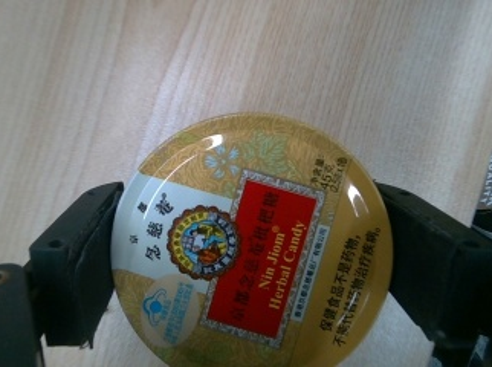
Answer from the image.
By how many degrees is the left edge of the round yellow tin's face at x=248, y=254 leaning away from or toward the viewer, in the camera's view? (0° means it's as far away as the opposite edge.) 4° toward
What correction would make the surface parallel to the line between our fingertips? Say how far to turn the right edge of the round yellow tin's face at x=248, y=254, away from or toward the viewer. turn it 3° away from the viewer
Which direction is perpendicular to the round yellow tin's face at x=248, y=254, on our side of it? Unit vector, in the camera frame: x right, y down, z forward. [0.07, 0.03, -1.00]
